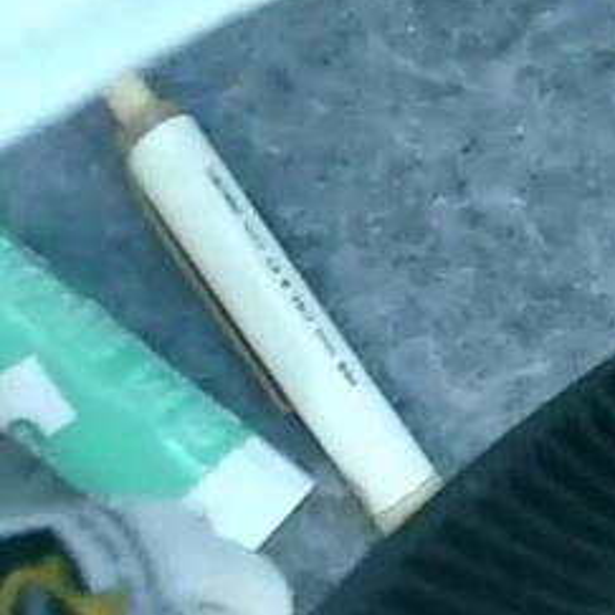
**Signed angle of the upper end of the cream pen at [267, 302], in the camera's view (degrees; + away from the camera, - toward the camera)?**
2

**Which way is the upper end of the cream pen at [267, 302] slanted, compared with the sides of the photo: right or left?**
left

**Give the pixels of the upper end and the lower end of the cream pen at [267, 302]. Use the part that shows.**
[113, 81] and [414, 512]

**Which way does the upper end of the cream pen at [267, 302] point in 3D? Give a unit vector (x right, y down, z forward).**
(-0.55, -0.84, 0.01)

